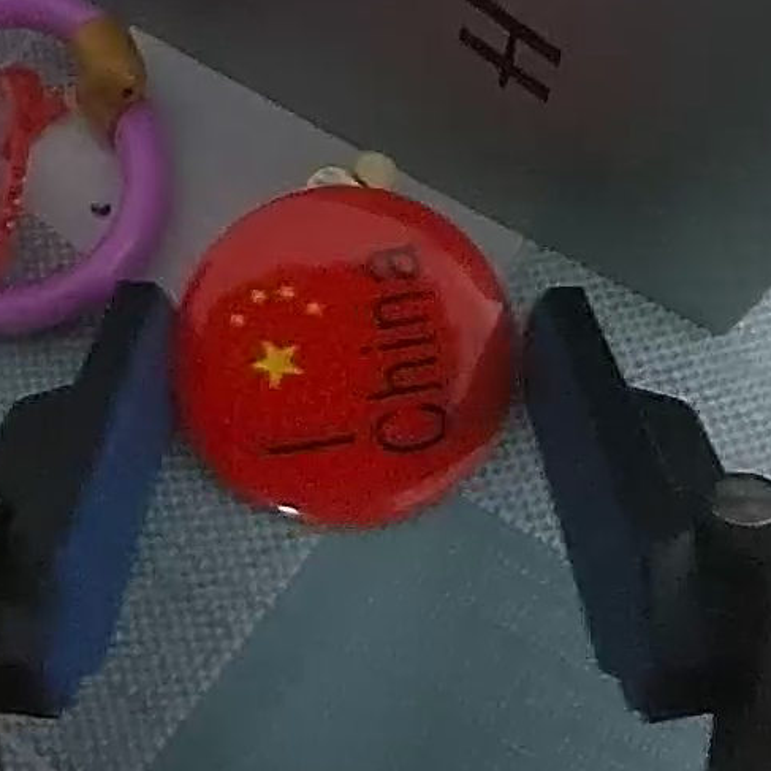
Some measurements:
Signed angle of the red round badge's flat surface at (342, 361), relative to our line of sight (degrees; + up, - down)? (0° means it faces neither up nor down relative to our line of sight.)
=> -3
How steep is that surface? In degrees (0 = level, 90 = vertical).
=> 21 degrees
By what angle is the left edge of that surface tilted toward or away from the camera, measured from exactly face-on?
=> Toward by 1 degree
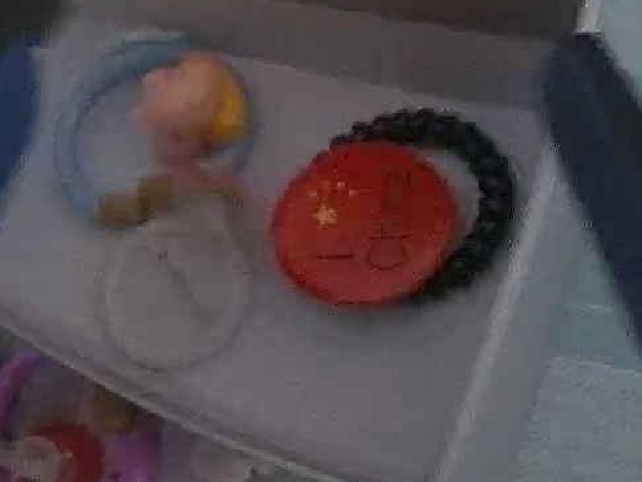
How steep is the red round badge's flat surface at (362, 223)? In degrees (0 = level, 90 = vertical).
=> 3 degrees
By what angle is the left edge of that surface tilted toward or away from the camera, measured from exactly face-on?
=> Away by 17 degrees
